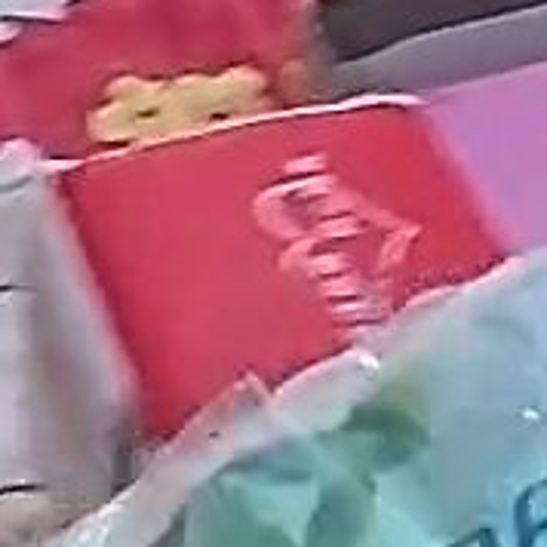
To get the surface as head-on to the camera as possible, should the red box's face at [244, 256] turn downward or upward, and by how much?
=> Turn it down by 42°
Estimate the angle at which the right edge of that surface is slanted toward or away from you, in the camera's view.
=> Away by 3°
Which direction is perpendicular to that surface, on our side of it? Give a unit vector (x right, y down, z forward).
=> (0.05, -0.66, -0.75)
